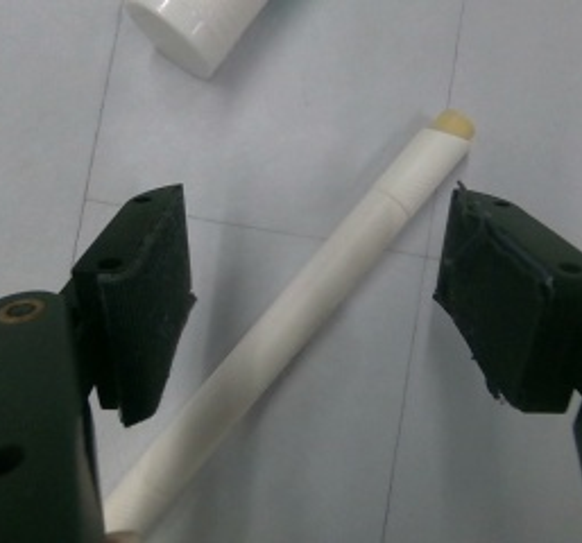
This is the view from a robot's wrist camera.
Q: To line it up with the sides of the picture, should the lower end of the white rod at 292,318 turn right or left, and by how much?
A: Turn it 40° right.
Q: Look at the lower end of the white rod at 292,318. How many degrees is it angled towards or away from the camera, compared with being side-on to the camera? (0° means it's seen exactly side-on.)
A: 2° towards.
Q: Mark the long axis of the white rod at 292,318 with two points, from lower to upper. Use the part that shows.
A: 112,532 and 462,115
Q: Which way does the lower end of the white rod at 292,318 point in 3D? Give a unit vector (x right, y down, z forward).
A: x=-0.64, y=0.76, z=-0.09
